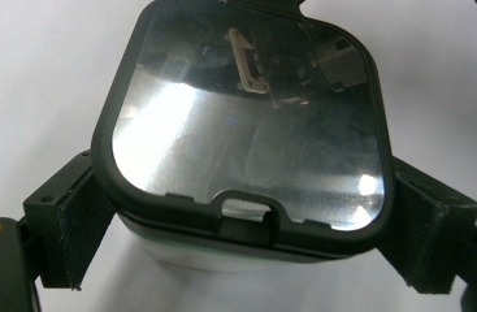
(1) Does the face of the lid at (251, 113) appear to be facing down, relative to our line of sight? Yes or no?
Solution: no
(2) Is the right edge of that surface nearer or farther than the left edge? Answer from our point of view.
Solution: farther
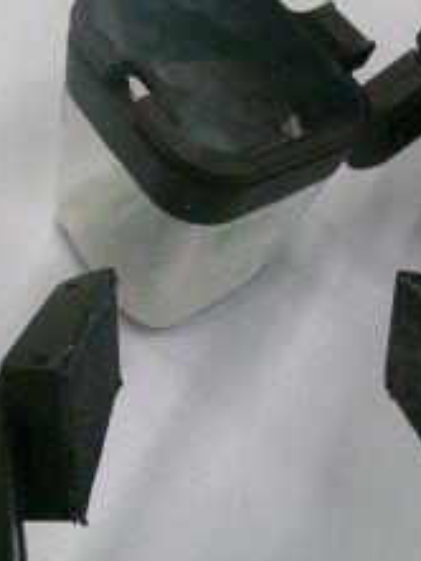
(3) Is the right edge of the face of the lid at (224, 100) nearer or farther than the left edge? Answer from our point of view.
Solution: farther
